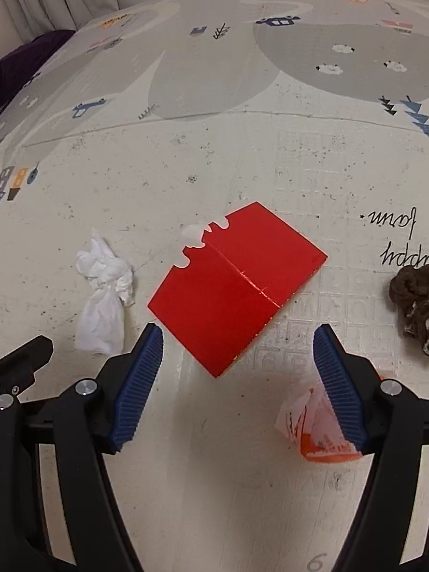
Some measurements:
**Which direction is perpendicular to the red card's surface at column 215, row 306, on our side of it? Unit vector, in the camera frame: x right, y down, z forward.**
x=-0.47, y=0.13, z=-0.87

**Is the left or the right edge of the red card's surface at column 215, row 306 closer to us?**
right

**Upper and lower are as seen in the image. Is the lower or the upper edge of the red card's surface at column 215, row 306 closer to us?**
upper

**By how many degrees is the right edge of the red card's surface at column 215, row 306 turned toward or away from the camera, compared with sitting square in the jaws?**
toward by 24°

